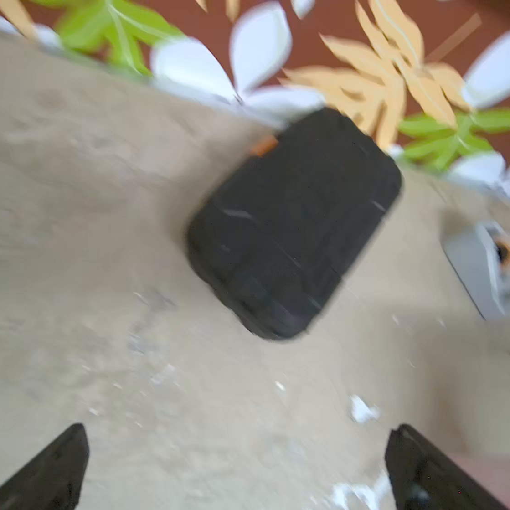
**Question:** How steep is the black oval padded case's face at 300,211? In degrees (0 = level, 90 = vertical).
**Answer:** 0°

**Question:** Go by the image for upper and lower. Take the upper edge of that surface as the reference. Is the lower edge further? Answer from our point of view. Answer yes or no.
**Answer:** no

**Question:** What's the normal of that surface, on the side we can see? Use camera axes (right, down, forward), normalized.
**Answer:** (0.35, -0.41, -0.84)

